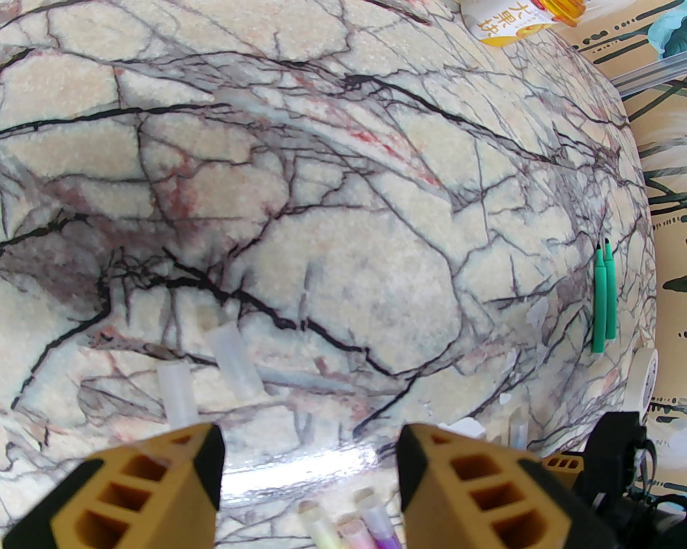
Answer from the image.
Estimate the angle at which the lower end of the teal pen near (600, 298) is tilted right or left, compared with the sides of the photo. 0°.
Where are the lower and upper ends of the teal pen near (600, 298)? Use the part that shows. (598, 352) and (598, 244)
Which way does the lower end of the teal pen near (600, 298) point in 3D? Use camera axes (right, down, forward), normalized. x=0.01, y=1.00, z=-0.05
